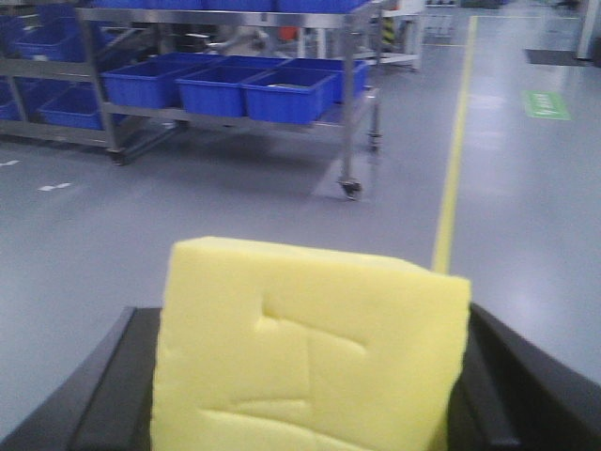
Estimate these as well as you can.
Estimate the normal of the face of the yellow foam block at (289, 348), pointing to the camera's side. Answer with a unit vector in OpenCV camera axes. [-0.03, 0.00, -1.00]
